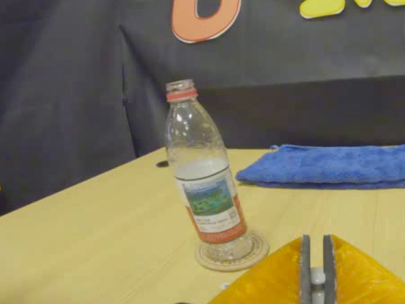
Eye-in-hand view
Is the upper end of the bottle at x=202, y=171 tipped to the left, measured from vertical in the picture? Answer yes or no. Yes
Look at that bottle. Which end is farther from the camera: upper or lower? Lower
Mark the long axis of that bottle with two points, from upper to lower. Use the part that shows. x=181, y=80 and x=233, y=260
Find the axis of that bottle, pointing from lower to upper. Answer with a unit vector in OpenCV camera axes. (-0.21, -0.97, -0.14)
